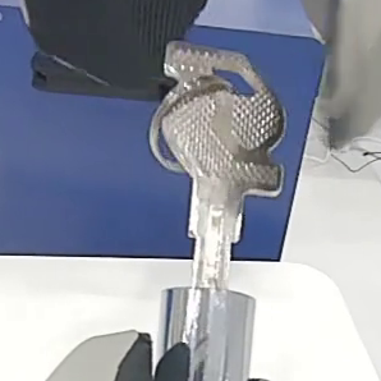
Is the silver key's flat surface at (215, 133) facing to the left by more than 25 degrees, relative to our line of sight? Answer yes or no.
No

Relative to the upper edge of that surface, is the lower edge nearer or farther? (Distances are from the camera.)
Nearer

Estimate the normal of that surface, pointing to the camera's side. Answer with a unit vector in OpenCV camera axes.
[-0.26, -0.14, -0.95]

